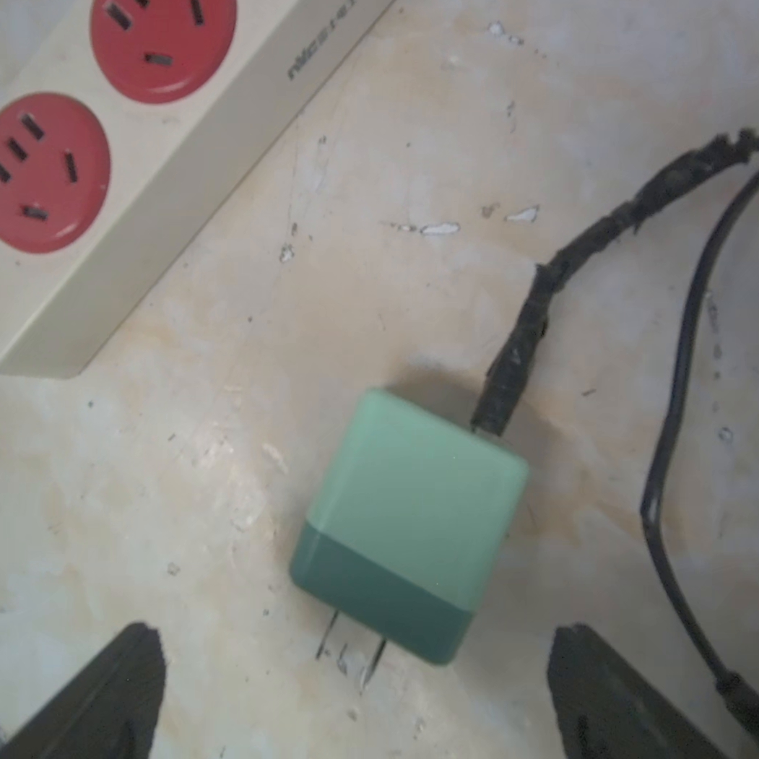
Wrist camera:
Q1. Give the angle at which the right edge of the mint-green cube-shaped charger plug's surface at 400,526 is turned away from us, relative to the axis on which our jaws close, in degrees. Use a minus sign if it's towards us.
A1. -9

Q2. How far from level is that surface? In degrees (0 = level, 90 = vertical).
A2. 1°

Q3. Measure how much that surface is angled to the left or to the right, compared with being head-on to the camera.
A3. 5° left

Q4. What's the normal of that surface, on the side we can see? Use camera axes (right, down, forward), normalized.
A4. (-0.12, -0.01, -0.99)

